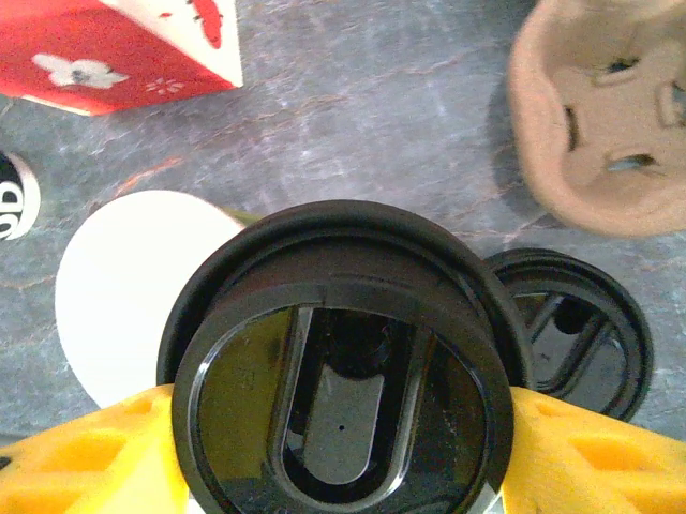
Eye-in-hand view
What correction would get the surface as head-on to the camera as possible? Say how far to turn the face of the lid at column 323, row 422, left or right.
Turn it right by 3 degrees.
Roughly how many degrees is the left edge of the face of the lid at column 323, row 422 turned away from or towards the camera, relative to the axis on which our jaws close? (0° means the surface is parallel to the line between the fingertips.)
0 degrees.
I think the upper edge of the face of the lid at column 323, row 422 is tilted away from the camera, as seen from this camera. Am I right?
No.
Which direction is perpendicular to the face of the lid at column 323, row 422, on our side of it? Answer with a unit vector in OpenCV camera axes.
x=-0.01, y=0.19, z=-0.98
